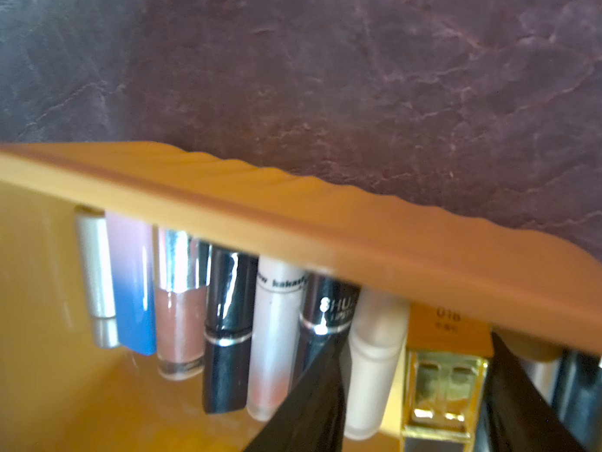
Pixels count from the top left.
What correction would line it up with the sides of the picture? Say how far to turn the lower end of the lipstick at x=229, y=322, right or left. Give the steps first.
Ends: lower x=225, y=413; upper x=232, y=243
Result: turn it 3 degrees right
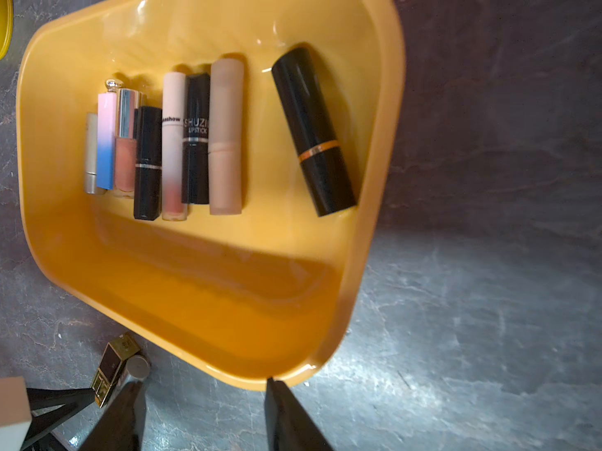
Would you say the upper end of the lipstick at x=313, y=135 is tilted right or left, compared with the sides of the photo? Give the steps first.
Ends: upper x=287, y=52; lower x=337, y=211
Result: left
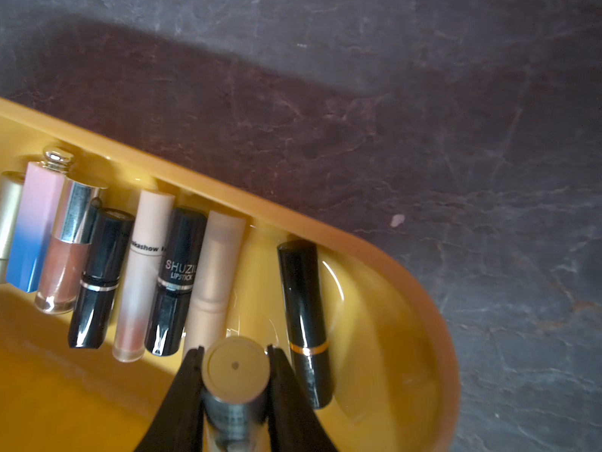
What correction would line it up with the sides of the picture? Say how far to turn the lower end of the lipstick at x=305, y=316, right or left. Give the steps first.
Ends: lower x=316, y=409; upper x=295, y=240
Result: turn it 7 degrees left
